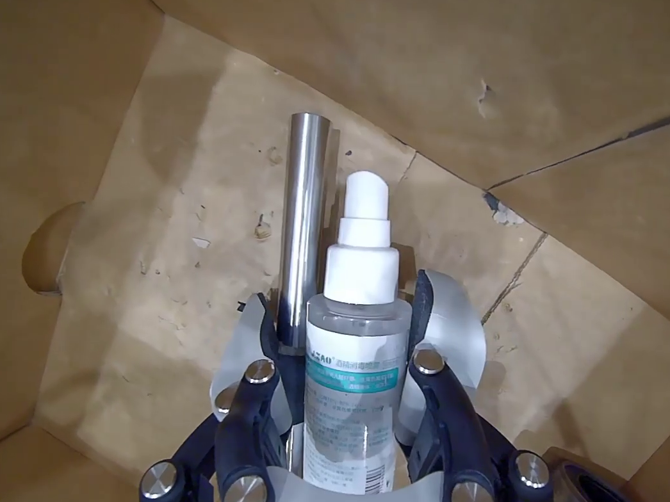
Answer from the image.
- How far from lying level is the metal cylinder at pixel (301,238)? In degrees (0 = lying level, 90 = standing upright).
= 0°
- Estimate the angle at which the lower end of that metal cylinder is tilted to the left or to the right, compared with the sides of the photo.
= left by 5°
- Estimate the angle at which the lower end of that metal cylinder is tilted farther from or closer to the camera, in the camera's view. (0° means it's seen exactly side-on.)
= farther by 4°
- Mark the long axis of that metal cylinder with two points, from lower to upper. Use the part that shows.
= (291,353) and (311,113)
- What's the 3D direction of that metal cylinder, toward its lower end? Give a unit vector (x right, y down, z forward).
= x=-0.11, y=0.99, z=0.09
